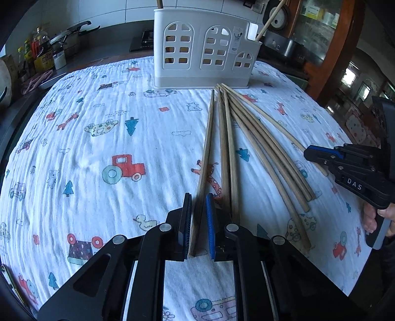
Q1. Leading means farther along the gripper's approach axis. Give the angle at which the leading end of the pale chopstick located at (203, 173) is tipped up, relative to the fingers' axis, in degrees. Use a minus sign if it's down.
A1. 39

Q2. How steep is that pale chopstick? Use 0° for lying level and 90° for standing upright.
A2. 2 deg

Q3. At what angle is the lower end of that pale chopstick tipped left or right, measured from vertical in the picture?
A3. 8 deg left

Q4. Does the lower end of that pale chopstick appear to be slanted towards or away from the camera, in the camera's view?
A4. towards the camera

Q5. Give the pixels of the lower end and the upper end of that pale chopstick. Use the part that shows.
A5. (191, 256) and (214, 90)

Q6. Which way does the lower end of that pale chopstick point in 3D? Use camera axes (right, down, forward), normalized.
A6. (-0.14, 0.81, -0.57)

